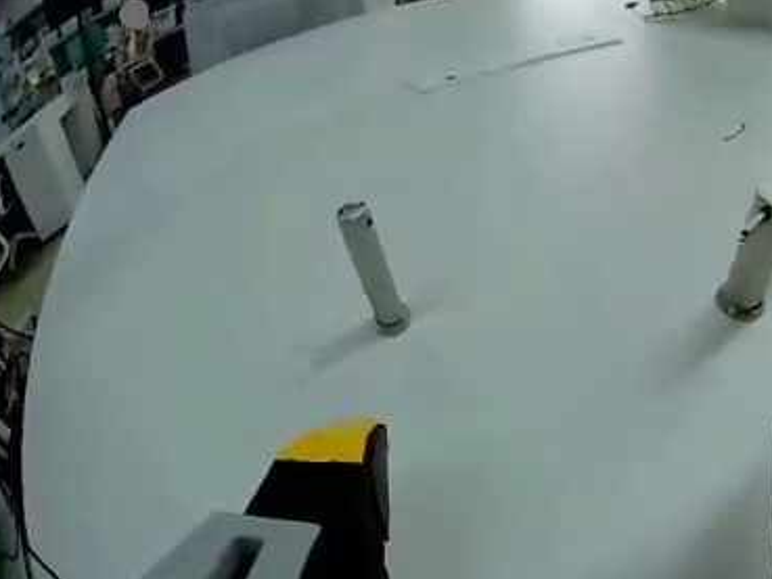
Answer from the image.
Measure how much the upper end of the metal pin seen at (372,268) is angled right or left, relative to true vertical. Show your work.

Ends: upper (348,202); lower (399,333)
Axis, lower to upper (right, down, forward): x=-0.28, y=-0.69, z=-0.67
Up: x=-0.26, y=-0.68, z=-0.68
Result: left by 1 degree

